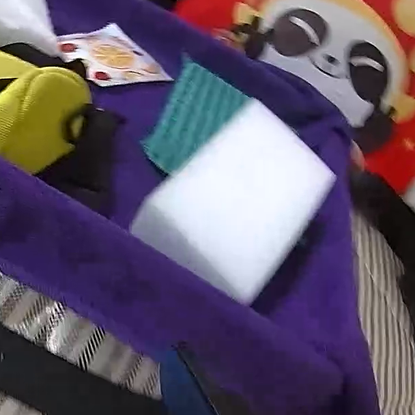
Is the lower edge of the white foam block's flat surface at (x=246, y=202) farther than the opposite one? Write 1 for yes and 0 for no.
0
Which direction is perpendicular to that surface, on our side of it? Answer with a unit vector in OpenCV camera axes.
(0.37, -0.43, -0.82)
